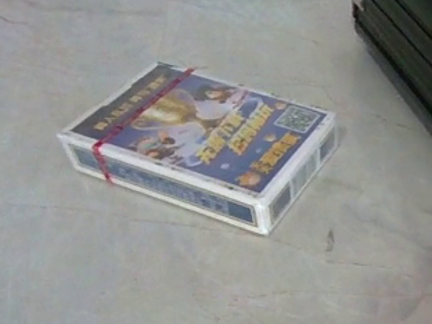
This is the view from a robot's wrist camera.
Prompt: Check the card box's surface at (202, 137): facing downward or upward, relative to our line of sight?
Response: Up

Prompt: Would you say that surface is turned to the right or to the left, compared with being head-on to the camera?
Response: Left

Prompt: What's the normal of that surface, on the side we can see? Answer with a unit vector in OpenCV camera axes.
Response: (-0.17, -0.75, -0.64)

